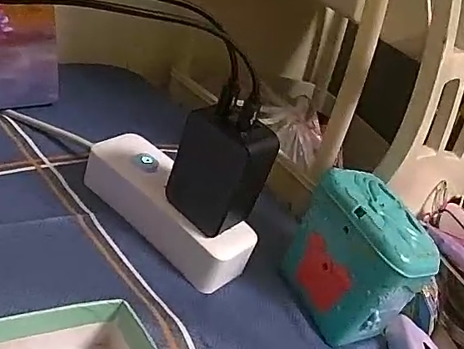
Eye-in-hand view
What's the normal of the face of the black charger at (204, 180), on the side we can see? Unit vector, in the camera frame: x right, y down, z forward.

(-0.50, 0.29, -0.81)

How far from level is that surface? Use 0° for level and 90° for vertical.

86°.

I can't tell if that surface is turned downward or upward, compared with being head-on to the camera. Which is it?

Down.

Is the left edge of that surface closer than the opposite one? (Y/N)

N

